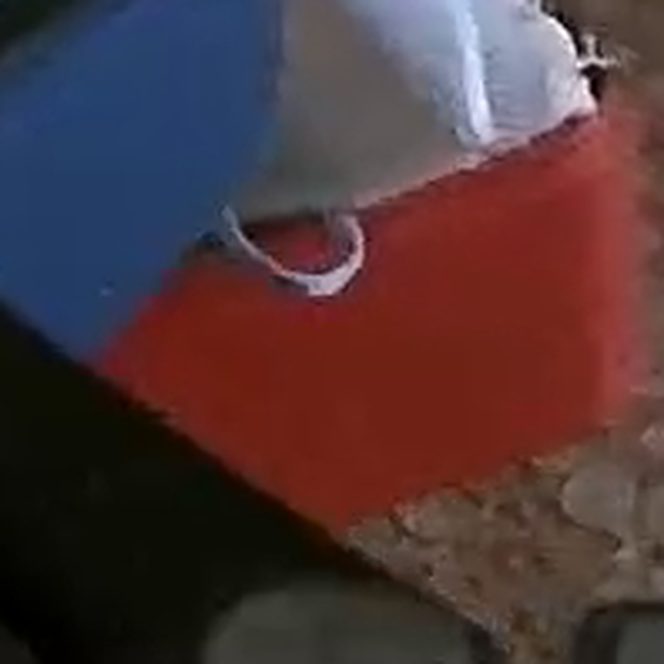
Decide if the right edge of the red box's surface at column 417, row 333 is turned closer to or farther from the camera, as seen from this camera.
Farther from the camera
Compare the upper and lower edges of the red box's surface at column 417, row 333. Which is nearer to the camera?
The upper edge
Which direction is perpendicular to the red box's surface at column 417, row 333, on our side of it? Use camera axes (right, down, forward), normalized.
(0.38, 0.66, -0.65)
